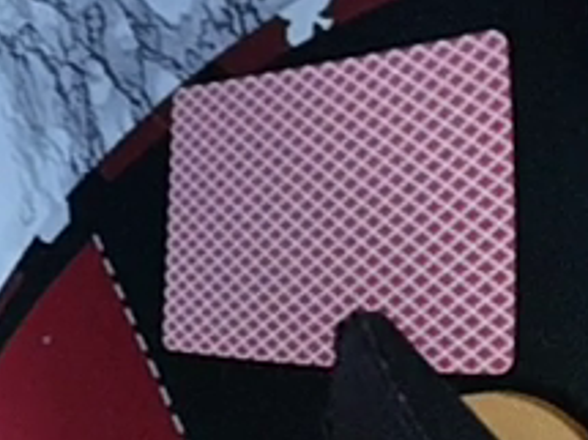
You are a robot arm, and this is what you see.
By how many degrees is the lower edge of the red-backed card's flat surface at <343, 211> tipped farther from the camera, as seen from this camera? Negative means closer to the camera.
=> -3
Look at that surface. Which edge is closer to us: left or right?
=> right
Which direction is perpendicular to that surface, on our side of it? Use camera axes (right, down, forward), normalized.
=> [-0.62, -0.04, -0.78]
